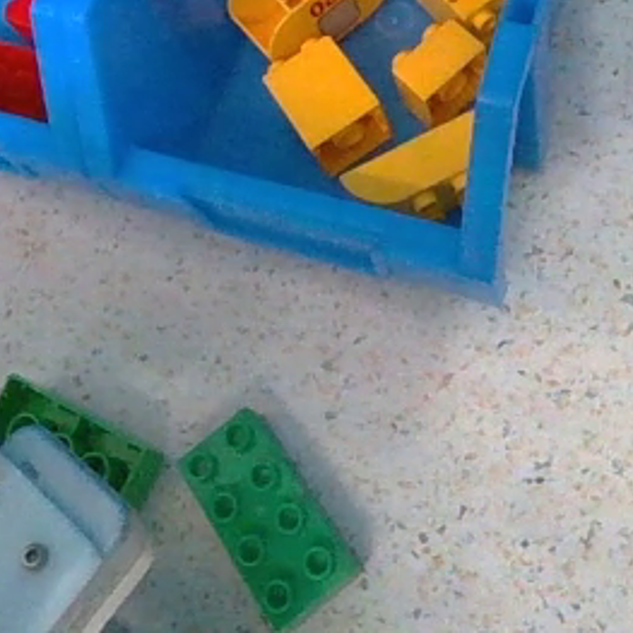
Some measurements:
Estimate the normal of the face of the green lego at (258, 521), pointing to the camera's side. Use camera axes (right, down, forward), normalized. x=-0.22, y=-0.24, z=-0.94
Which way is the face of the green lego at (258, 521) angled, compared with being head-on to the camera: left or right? Left.
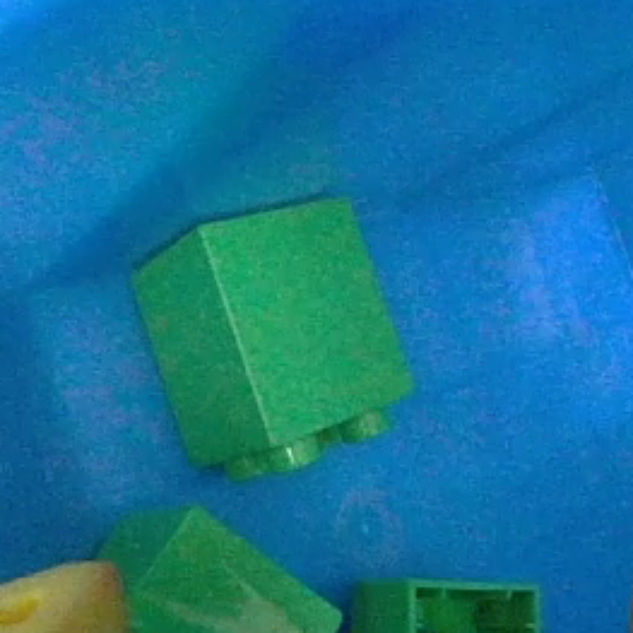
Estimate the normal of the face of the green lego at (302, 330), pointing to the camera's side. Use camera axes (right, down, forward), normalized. x=0.51, y=-0.19, z=-0.84
